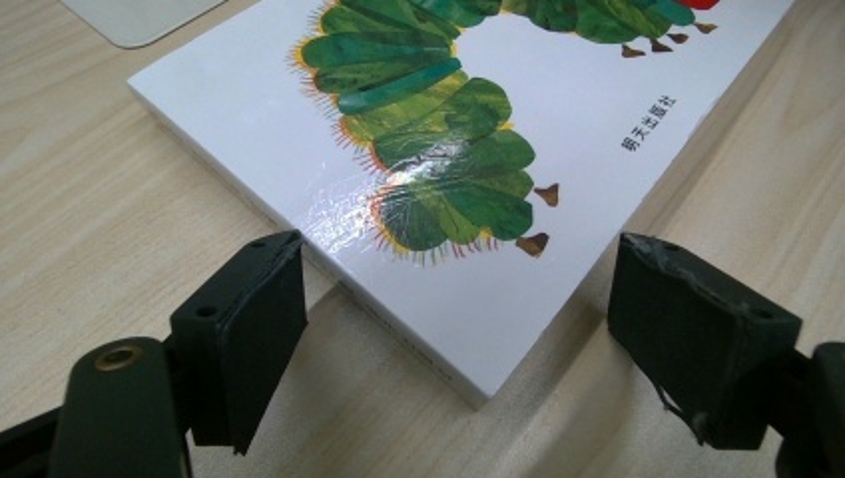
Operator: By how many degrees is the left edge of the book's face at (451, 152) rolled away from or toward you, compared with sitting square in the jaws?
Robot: Toward me by 2 degrees
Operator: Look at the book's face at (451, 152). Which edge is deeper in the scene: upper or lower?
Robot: The upper edge
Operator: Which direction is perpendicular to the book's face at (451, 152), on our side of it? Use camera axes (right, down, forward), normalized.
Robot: [0.04, -0.47, -0.88]
